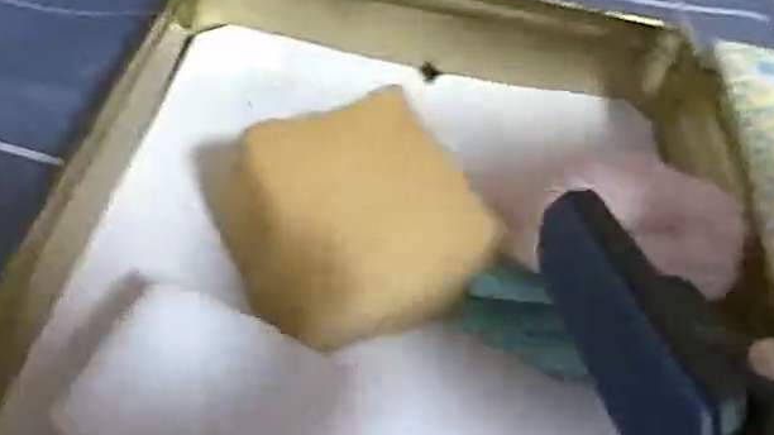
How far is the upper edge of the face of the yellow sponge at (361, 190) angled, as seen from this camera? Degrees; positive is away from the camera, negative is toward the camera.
38
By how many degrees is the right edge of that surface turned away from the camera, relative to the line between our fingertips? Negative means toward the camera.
5
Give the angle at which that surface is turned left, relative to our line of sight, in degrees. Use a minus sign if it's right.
-15
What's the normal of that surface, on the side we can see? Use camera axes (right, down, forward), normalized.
[0.23, -0.57, -0.79]
